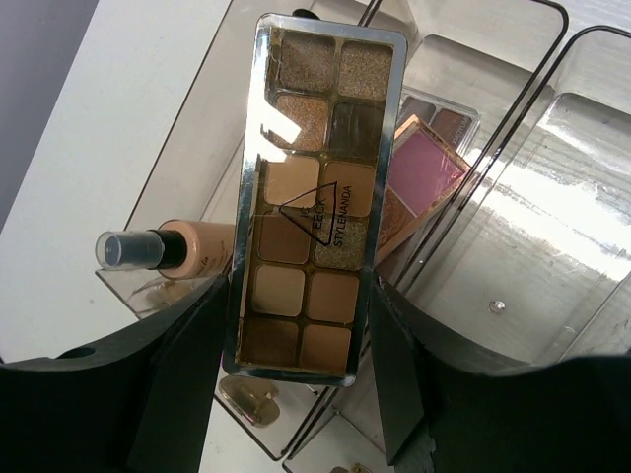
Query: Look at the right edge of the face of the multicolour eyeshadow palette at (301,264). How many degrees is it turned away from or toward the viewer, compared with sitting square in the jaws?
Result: 0°
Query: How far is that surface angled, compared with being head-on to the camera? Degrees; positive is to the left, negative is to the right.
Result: 2
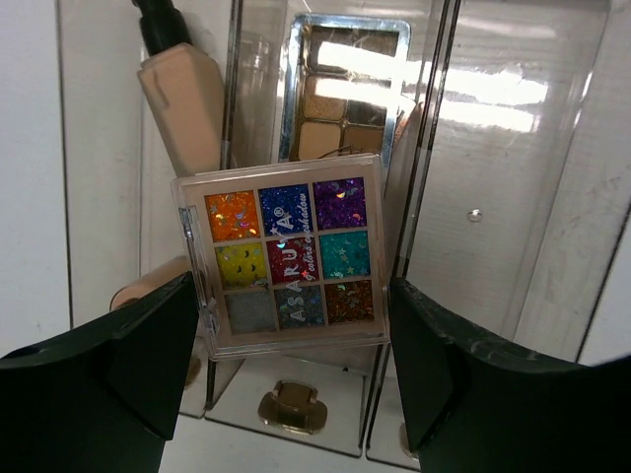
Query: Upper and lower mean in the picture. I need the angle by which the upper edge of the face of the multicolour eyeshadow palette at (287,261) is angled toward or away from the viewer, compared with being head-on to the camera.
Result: 16° toward the viewer
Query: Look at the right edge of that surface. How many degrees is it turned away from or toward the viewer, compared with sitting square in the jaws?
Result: 1° away from the viewer
